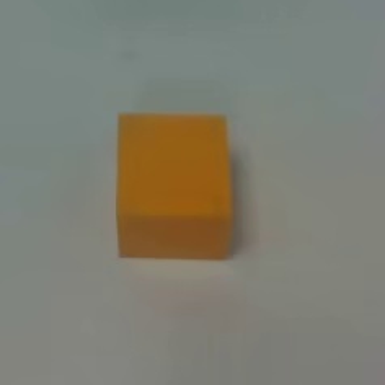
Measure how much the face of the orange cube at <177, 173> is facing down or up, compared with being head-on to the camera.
26 deg up

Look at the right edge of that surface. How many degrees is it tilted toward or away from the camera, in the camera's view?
2 deg away

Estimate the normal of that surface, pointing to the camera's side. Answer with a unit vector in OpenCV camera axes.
[0.04, -0.42, -0.91]

